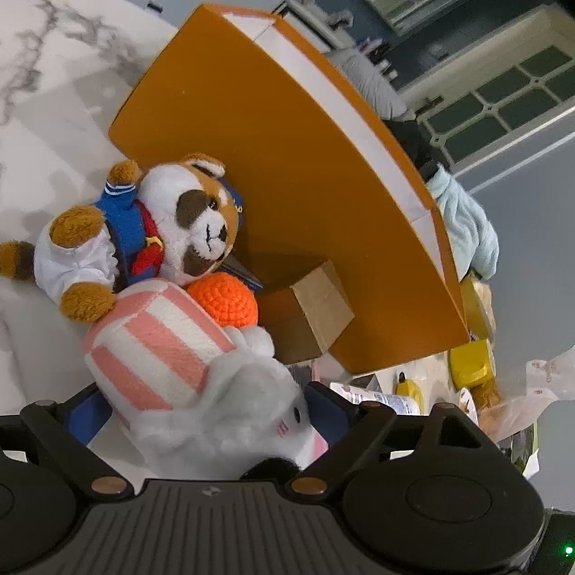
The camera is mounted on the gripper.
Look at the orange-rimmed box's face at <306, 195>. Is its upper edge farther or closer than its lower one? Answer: closer
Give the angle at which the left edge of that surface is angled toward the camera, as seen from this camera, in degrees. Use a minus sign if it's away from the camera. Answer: -10
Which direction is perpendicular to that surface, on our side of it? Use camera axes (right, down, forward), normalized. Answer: [-0.22, 0.65, -0.73]
